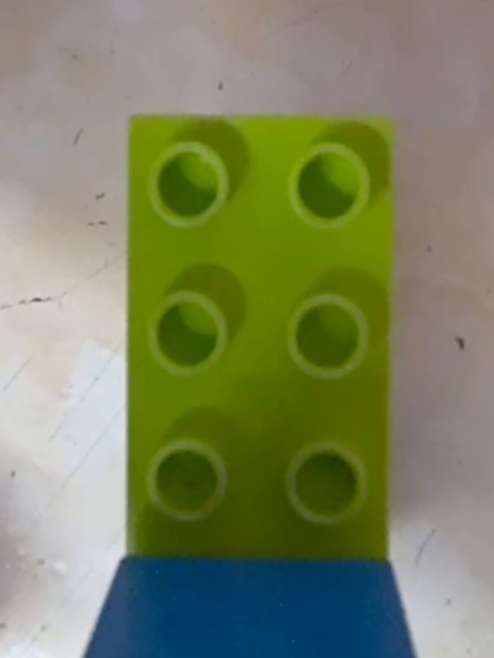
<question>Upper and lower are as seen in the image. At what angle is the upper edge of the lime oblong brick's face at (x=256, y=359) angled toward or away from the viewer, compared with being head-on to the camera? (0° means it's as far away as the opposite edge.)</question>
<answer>toward the viewer by 7 degrees</answer>
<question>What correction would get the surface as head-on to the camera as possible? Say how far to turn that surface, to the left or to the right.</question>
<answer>turn it to the right by 1 degree</answer>
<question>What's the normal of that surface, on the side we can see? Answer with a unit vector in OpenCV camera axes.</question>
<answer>(-0.02, 0.09, -1.00)</answer>
